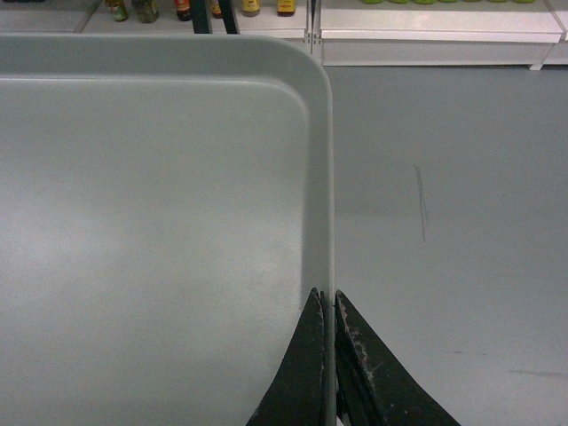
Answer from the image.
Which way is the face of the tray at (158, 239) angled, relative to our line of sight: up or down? Up
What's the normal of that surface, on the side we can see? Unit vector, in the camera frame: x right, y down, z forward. (-0.02, -0.49, -0.87)
